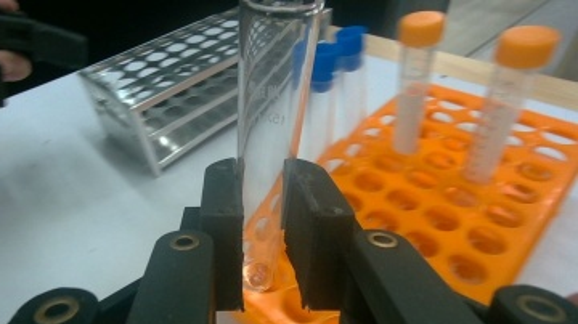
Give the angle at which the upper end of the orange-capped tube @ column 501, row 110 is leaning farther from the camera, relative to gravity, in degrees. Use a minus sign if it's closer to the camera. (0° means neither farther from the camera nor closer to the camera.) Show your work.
Ends: upper column 533, row 26; lower column 475, row 182
Axis, lower to upper (right, down, forward): [-0.11, -0.75, -0.66]
Up: [-0.01, -0.76, -0.65]
Result: -4

